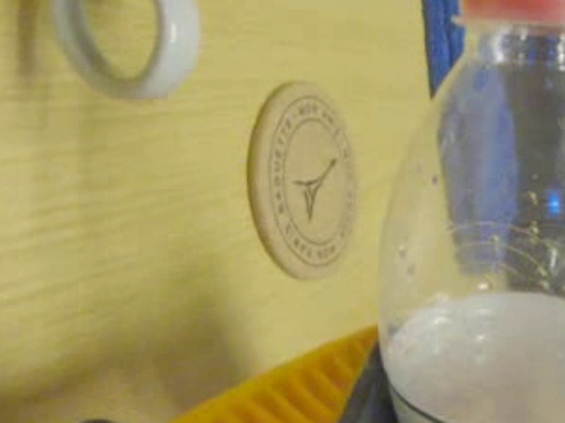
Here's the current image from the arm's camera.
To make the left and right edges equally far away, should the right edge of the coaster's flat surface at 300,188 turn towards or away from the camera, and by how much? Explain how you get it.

Normal (right, down, forward): x=0.84, y=-0.05, z=-0.55
Result: Turn it 59 deg towards the camera

